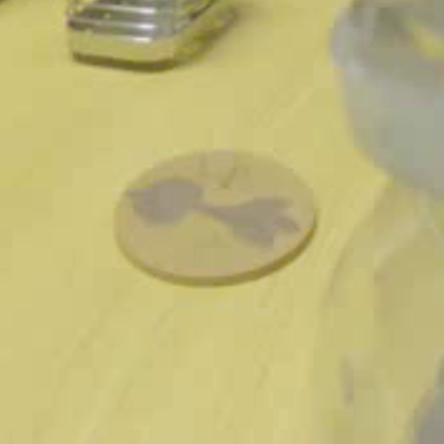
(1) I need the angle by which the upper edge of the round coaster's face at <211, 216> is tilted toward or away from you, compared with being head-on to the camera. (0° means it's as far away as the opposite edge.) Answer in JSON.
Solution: {"direction": "away", "degrees": 50}
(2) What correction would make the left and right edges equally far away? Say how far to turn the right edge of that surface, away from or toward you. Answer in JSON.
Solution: {"turn": "away", "degrees": 6}
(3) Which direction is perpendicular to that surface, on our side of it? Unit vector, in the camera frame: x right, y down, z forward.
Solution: [-0.06, -0.76, -0.64]
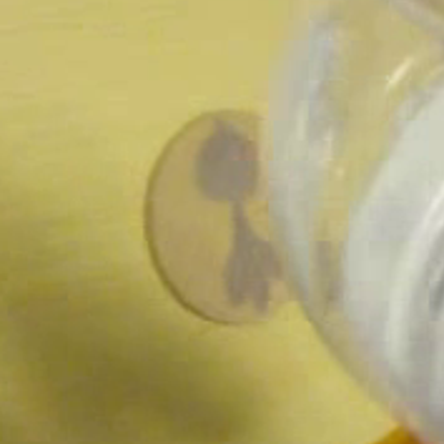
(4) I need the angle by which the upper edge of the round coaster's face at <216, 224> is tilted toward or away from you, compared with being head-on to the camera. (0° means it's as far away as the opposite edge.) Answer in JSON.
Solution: {"direction": "away", "degrees": 3}
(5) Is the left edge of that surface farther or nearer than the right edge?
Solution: nearer
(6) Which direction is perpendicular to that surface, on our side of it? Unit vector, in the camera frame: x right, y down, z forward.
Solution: [0.59, -0.04, -0.81]
